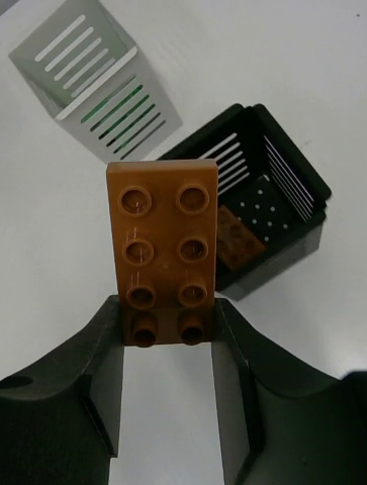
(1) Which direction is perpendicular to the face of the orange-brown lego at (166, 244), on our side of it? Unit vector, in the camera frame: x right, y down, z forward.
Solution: x=0.07, y=0.45, z=-0.89
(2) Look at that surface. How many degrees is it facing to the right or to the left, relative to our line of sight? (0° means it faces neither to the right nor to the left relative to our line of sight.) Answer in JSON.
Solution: {"direction": "right", "degrees": 2}
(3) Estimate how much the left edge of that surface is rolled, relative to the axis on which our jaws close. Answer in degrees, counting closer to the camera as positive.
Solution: 3
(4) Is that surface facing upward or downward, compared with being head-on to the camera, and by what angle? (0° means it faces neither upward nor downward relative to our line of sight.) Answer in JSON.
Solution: {"direction": "down", "degrees": 27}
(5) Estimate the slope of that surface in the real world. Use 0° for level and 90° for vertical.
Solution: 44°.
